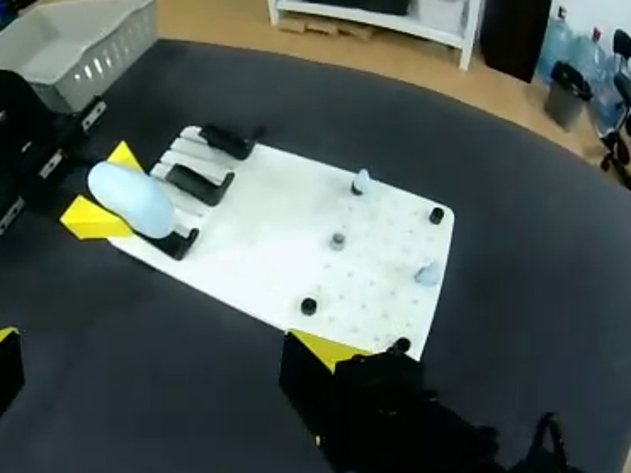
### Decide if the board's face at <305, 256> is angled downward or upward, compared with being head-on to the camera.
Up

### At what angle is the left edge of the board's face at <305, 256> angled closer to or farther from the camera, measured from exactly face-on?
Closer by 3 degrees

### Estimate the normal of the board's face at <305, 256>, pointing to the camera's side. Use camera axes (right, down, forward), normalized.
(0.07, -0.50, -0.87)

